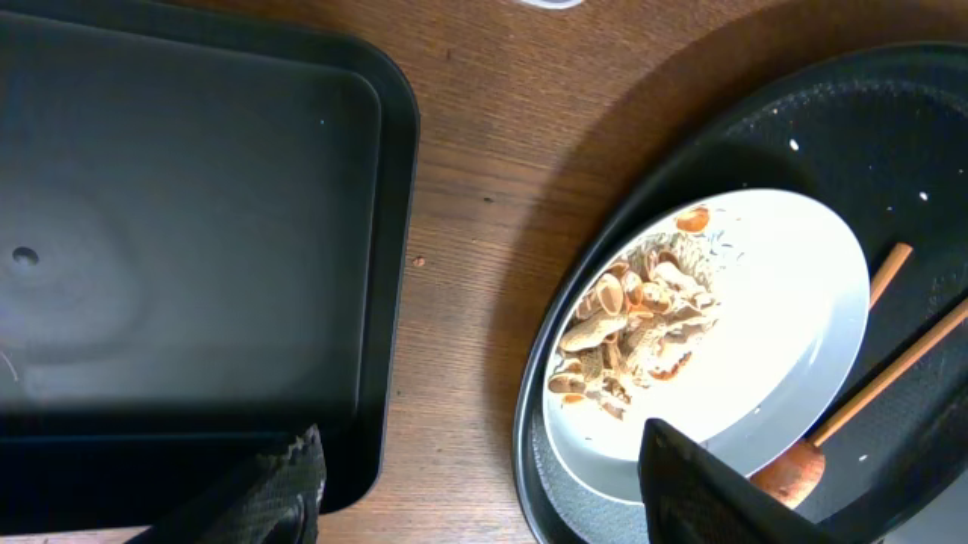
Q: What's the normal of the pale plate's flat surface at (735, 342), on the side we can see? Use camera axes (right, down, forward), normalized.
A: (0.23, 0.39, -0.89)
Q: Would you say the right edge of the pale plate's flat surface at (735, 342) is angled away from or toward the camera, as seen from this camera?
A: Away.
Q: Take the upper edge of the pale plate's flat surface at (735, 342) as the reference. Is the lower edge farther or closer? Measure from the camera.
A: Farther.
